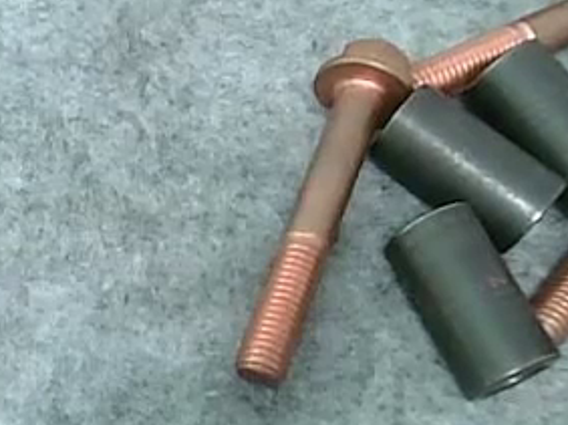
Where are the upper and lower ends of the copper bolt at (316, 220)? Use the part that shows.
(380, 40) and (257, 383)
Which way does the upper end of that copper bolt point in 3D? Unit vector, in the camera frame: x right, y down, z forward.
[0.29, -0.81, 0.52]
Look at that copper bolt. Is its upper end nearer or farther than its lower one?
farther
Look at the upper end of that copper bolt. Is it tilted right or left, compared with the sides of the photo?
right
